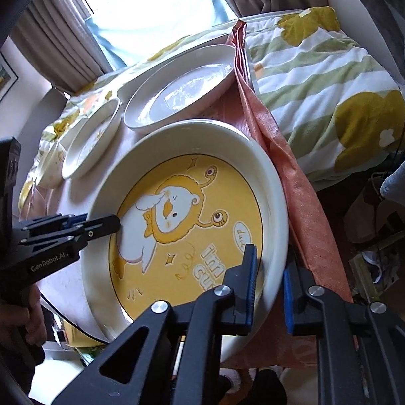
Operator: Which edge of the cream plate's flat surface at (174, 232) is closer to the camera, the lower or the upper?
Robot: the lower edge
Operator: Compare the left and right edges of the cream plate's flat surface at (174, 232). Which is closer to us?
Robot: the right edge
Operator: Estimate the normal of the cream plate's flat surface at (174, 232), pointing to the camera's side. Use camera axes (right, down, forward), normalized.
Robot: x=-0.45, y=-0.36, z=-0.82
